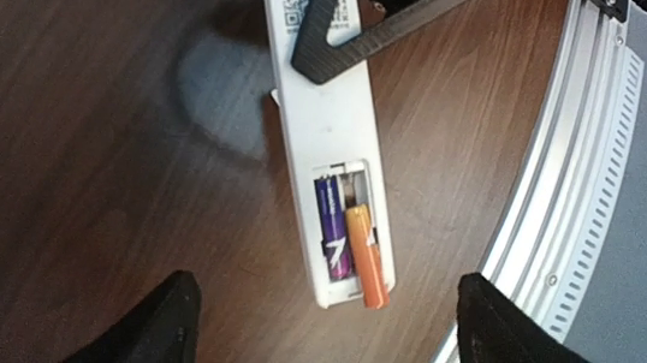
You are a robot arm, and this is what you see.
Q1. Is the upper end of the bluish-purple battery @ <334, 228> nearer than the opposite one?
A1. yes

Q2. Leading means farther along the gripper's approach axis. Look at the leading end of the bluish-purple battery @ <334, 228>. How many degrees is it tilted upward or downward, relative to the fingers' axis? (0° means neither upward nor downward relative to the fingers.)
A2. upward by 65°

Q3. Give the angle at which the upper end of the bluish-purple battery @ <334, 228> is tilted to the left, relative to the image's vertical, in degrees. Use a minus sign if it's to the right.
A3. 8

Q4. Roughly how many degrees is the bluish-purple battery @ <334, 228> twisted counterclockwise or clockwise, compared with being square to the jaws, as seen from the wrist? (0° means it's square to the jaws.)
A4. counterclockwise by 9°

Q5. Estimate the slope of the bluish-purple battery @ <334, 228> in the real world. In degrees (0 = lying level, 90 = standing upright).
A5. 12°

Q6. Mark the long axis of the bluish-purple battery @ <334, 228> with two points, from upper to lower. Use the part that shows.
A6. <326, 177> and <341, 279>

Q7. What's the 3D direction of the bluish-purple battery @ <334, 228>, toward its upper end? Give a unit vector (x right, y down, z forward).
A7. [-0.14, -0.96, -0.22]

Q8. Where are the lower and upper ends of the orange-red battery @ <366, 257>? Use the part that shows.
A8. <379, 308> and <354, 206>

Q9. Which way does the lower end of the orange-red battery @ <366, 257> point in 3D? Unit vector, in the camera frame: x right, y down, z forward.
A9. [0.23, 0.97, 0.03]

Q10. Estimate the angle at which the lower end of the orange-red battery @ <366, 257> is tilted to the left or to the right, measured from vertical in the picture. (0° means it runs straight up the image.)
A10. to the right by 14°

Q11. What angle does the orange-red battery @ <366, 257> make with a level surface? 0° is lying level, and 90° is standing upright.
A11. 0°

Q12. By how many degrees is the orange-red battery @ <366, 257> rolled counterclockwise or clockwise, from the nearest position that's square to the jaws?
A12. counterclockwise by 17°

